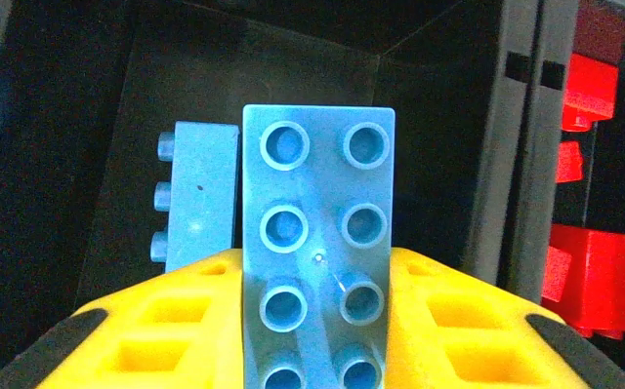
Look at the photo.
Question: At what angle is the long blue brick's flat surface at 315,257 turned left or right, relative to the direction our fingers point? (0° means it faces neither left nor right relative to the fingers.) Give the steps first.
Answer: Normal (right, down, forward): (0.10, 0.15, -0.98)
Fingers: (0.02, -0.58, 0.81)
Result: right by 7 degrees

